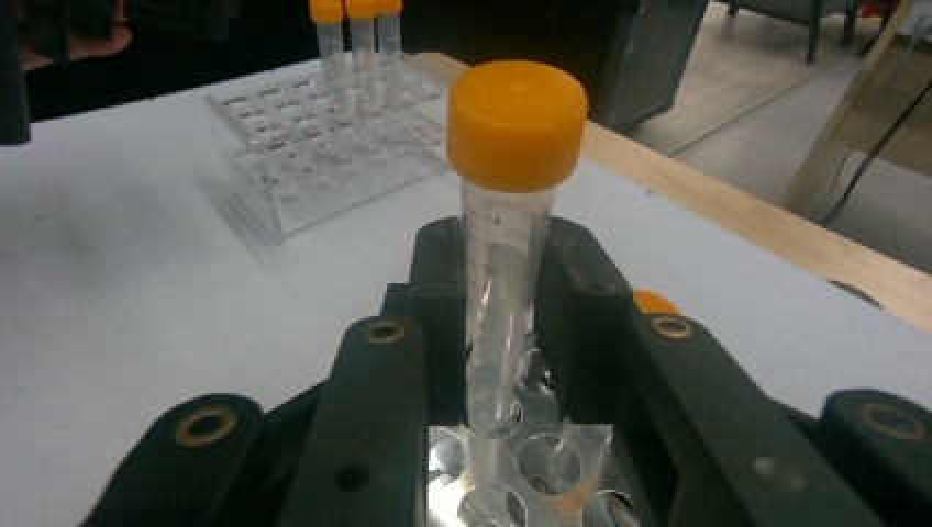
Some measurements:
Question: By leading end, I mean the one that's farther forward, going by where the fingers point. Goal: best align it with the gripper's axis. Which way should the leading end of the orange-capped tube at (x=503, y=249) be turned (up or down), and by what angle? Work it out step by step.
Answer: Ends: lower (x=488, y=432); upper (x=518, y=61)
Axis, upper to lower (right, down, forward): [0.00, 0.68, 0.73]
Fingers: [-0.01, -0.31, 0.95]
Result: Turn it 61° up.

